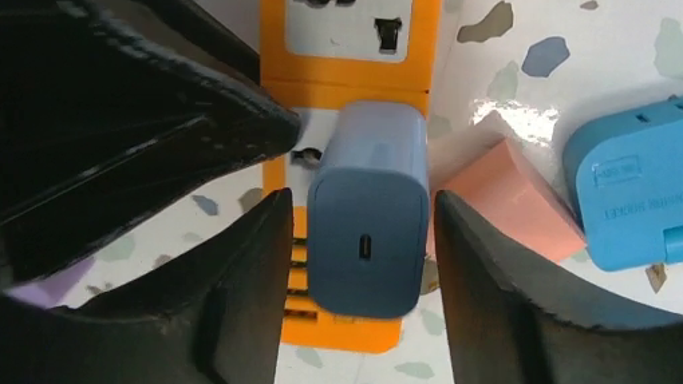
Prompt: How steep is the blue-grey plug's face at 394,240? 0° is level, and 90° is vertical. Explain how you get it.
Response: Normal (right, down, forward): (-0.12, 0.43, -0.90)
Up: (-0.12, 0.50, -0.86)
Result: 5 deg

